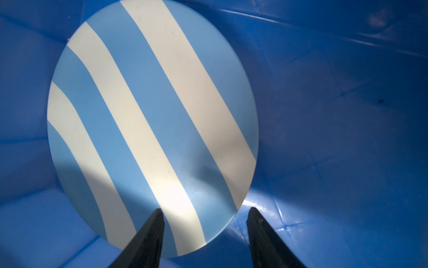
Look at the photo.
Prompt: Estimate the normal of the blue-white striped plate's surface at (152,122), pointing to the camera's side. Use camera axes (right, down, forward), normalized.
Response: x=-0.20, y=0.10, z=-0.97

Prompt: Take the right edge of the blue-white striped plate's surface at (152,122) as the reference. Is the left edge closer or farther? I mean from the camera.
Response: farther

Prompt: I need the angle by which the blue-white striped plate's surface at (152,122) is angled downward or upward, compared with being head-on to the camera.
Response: 3° down

